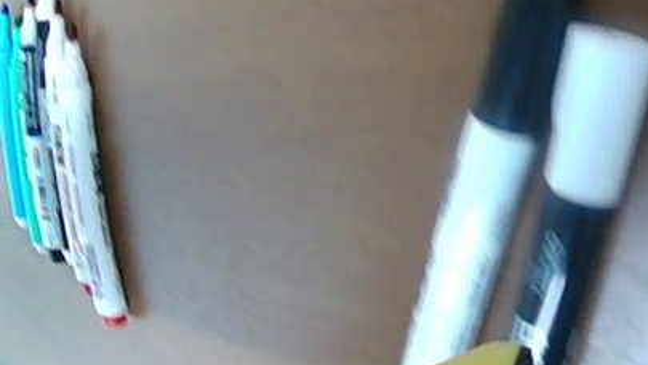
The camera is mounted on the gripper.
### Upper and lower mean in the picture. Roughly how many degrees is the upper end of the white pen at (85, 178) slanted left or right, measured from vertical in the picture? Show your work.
Ends: upper (72, 26); lower (117, 327)
Result: left by 8 degrees

